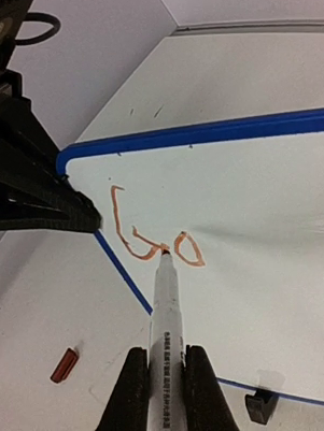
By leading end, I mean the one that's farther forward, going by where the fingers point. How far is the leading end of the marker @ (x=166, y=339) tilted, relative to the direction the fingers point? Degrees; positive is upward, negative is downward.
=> -9
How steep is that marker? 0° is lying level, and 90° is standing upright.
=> 25°.
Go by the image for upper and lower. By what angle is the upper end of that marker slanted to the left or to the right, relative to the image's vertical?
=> 0°.
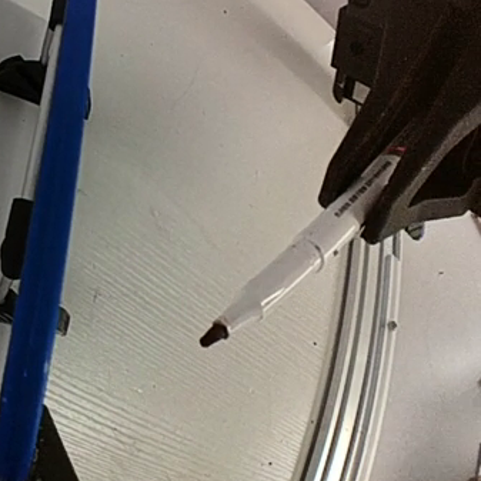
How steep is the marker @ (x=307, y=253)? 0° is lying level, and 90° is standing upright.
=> 16°.
